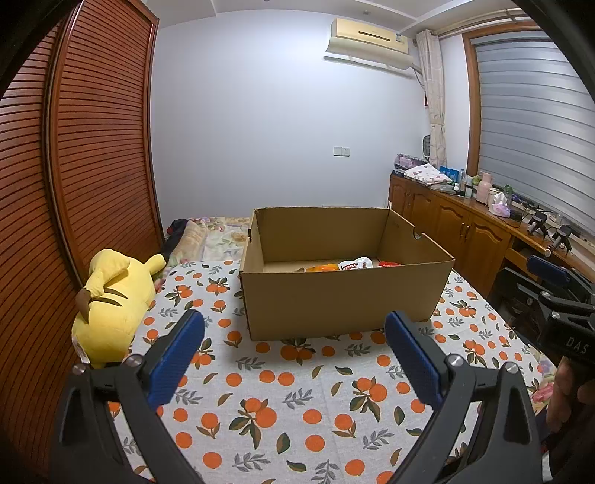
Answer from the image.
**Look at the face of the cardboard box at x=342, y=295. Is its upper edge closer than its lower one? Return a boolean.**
true

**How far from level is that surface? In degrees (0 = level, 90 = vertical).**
87 deg

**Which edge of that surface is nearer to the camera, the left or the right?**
left

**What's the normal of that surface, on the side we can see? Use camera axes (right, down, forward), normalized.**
[0.11, 0.48, -0.87]

